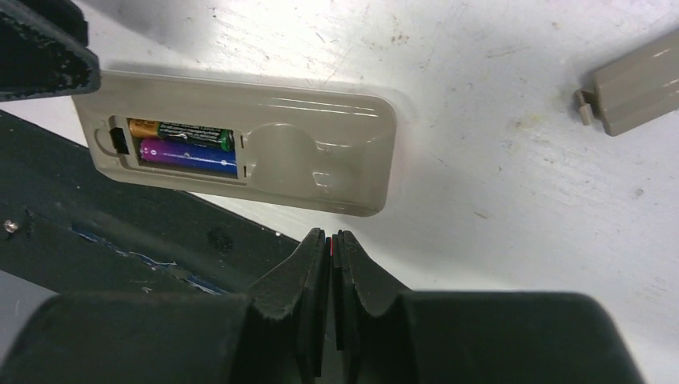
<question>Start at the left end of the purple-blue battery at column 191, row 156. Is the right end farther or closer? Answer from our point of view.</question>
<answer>Closer</answer>
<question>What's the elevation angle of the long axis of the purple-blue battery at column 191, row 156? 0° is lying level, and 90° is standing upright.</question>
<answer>0 degrees</answer>
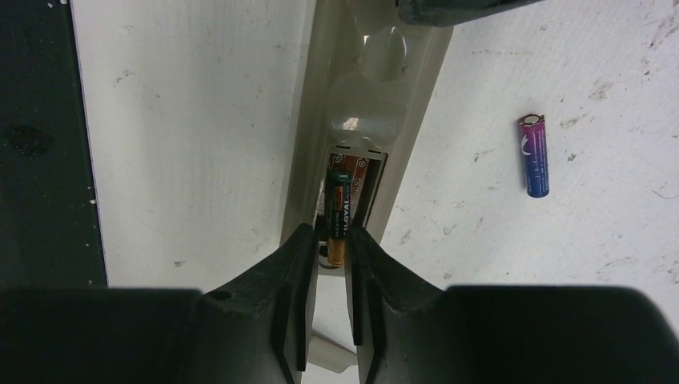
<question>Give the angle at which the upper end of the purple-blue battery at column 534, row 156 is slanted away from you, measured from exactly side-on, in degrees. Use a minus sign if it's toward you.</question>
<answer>-36</answer>
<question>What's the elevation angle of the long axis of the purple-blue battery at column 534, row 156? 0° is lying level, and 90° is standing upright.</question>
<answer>0 degrees</answer>
